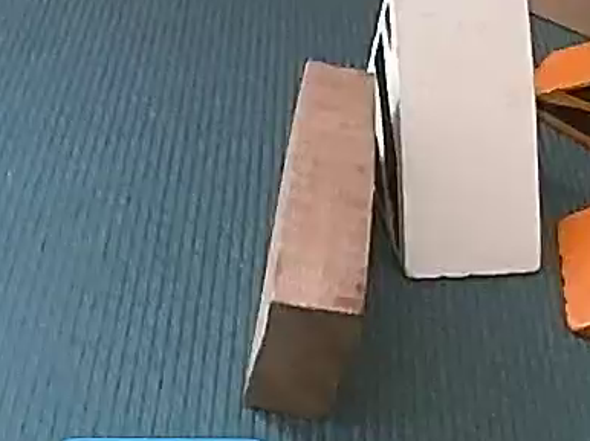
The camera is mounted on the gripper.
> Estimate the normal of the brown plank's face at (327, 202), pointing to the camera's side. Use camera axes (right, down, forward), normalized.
x=0.14, y=-0.68, z=-0.72
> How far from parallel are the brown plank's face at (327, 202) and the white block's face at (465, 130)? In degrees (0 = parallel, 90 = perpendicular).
45 deg
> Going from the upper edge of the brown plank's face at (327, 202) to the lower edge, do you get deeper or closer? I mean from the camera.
closer
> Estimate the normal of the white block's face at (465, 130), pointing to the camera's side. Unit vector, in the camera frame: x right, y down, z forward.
x=0.21, y=0.03, z=-0.98
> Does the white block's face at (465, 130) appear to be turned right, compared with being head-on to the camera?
yes
